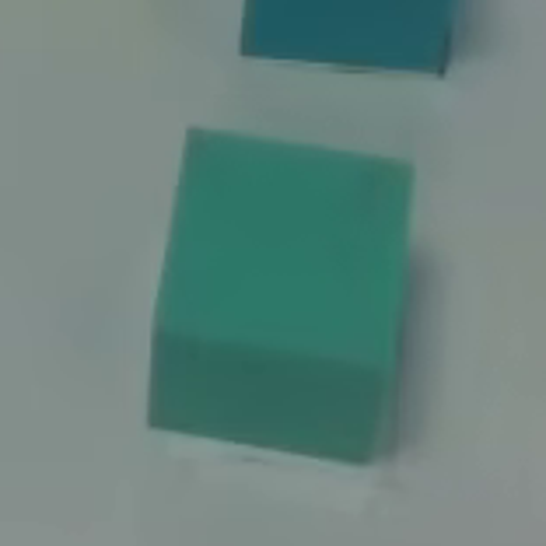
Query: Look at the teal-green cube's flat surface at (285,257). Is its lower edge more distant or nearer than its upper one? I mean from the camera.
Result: Nearer
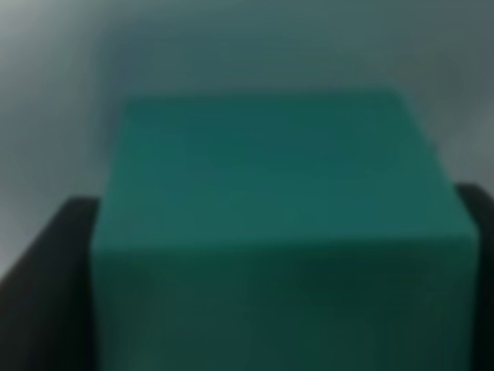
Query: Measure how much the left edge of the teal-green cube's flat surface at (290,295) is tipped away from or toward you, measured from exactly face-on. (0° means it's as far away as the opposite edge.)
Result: Toward by 7°
